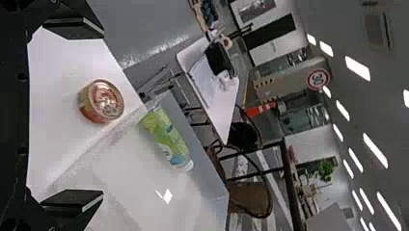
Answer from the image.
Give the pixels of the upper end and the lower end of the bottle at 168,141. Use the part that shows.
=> 148,111 and 188,171
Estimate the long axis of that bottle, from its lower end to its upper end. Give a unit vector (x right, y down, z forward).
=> (-0.42, -0.80, -0.43)
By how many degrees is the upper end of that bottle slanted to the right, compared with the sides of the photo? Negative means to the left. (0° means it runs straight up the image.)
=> -34
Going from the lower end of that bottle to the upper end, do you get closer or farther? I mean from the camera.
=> Closer.
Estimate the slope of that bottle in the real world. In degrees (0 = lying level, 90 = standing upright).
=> 5°.
